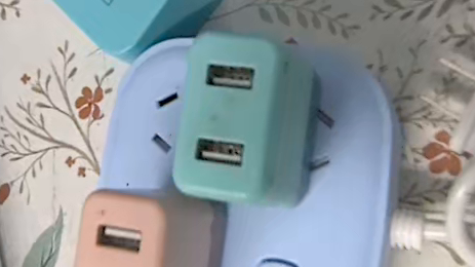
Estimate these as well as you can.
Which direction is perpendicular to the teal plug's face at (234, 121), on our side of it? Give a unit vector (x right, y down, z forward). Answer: x=-0.30, y=-0.09, z=-0.95
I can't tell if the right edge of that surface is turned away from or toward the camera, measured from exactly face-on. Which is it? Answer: toward the camera
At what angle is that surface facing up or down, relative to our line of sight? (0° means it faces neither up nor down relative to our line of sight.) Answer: 6° up
